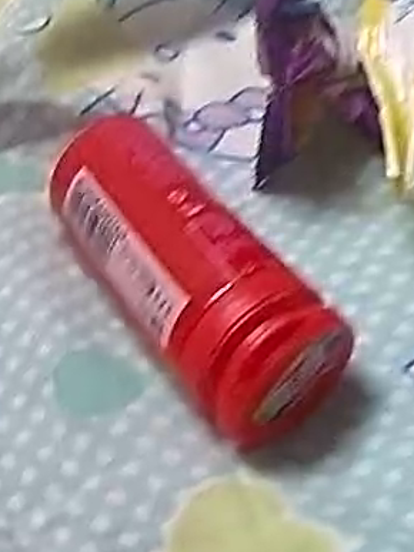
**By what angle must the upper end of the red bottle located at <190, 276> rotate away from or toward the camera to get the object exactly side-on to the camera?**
Turn it 43 deg toward the camera.

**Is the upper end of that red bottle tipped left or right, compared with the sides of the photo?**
Left.

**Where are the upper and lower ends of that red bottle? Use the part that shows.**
<80, 128> and <311, 417>

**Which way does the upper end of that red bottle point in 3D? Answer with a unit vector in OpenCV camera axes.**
(-0.51, -0.57, 0.65)

